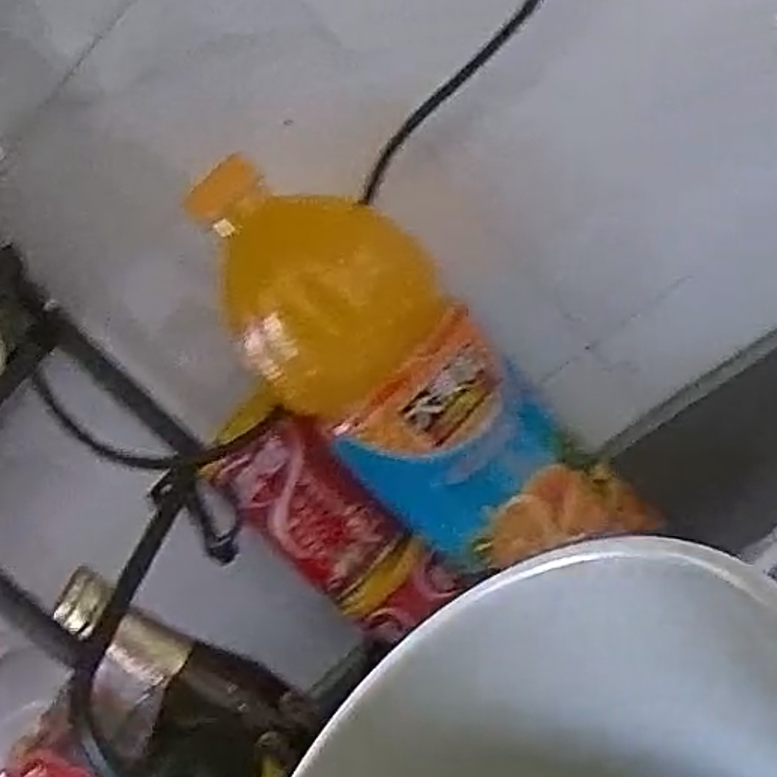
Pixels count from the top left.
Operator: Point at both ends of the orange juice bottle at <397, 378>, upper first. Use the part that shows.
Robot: <212, 168> and <594, 589>
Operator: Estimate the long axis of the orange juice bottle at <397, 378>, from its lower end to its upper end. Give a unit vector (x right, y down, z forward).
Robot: x=-0.69, y=-0.72, z=-0.06
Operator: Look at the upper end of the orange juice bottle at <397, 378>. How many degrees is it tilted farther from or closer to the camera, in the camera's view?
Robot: closer to the camera by 4 deg
